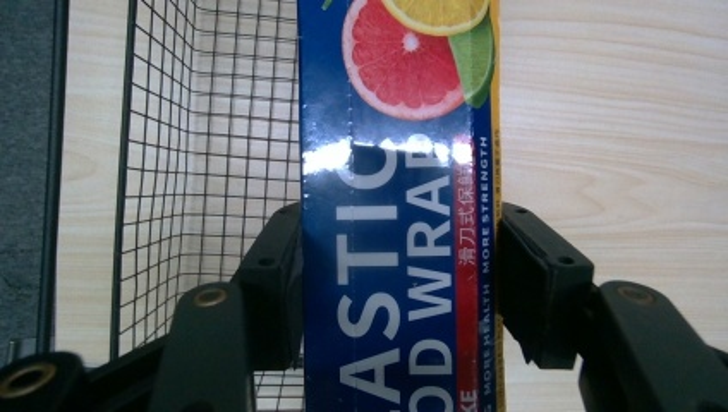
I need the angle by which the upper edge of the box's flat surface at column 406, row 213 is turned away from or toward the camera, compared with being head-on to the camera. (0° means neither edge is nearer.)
0°.
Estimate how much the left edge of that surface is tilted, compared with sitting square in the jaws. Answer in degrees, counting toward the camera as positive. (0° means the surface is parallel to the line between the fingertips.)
-1
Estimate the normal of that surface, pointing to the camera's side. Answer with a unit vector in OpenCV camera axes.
[-0.01, -0.02, -1.00]
